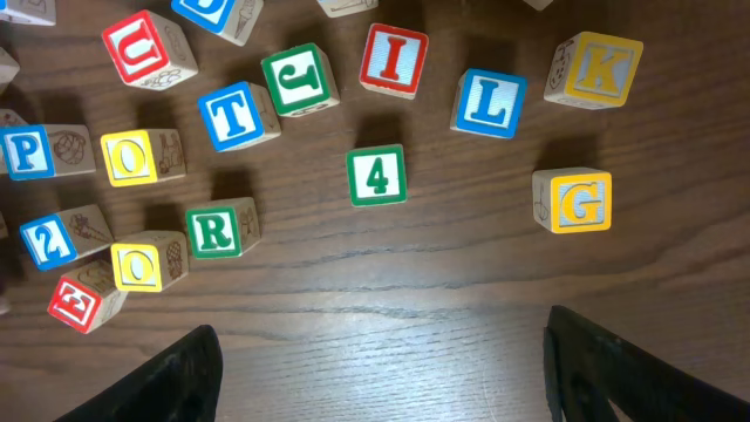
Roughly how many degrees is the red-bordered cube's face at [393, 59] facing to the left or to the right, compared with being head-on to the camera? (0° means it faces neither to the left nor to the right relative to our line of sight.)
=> to the left by 2 degrees
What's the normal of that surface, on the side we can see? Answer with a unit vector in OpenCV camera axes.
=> [-0.09, 0.20, -0.98]
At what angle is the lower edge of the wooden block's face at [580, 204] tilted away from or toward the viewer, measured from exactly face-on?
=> away from the viewer by 11 degrees
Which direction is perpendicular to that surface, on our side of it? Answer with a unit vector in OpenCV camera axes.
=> [-0.11, 0.19, -0.98]
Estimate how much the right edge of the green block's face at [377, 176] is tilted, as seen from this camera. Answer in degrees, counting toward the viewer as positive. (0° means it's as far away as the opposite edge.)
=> 4
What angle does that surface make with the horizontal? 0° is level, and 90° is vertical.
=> 0 degrees
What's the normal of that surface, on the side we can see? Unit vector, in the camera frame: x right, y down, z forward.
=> [-0.08, 0.20, -0.98]
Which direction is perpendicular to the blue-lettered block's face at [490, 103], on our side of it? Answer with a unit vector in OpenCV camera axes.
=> [-0.09, 0.19, -0.98]
